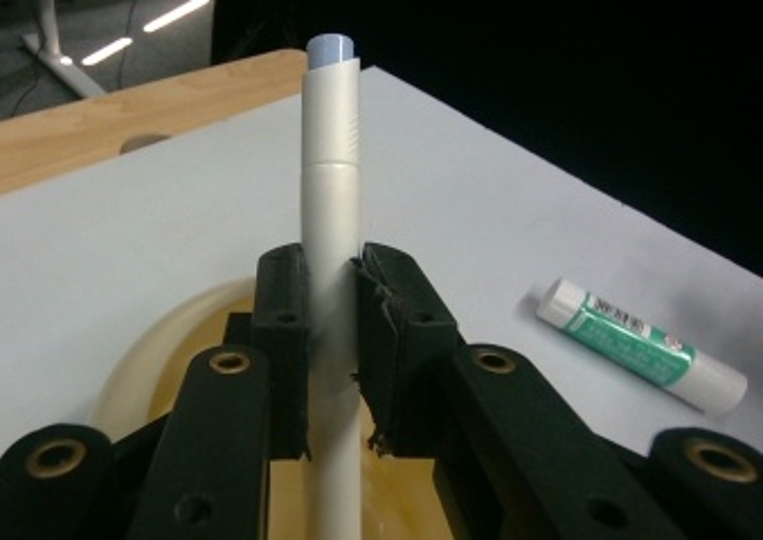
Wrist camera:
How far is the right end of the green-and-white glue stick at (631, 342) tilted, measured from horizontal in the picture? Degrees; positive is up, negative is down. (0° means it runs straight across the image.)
-30

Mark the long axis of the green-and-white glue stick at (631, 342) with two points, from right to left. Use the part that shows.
(737, 402) and (546, 292)

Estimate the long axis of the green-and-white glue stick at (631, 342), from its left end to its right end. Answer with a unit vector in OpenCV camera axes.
x=0.84, y=0.53, z=-0.11

